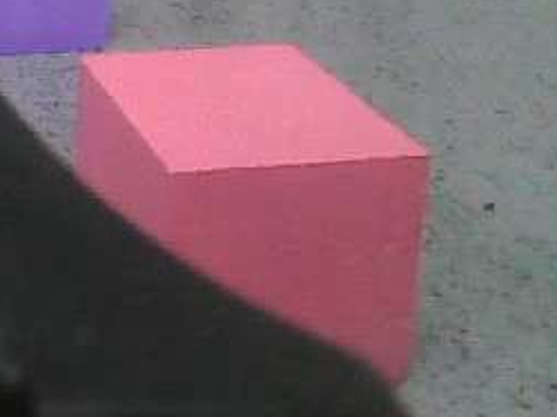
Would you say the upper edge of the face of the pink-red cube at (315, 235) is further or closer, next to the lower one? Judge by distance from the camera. closer
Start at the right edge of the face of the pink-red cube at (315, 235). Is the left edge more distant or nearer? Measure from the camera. nearer
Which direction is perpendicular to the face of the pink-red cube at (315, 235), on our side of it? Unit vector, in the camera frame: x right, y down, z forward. [0.44, 0.49, -0.75]
